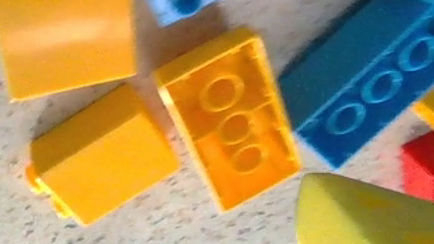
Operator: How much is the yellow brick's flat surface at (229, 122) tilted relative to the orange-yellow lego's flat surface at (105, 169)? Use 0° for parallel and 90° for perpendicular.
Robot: 2 deg
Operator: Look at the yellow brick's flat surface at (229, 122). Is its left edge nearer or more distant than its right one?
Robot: Nearer
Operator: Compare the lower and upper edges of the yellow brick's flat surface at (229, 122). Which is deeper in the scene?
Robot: The lower edge
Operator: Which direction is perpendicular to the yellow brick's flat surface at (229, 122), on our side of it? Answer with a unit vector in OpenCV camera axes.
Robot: (0.42, 0.59, -0.69)
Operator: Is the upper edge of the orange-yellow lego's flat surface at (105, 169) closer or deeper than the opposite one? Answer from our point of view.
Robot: Closer
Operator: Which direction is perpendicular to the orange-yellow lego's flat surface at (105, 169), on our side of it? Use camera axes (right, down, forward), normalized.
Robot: (0.40, 0.61, -0.69)
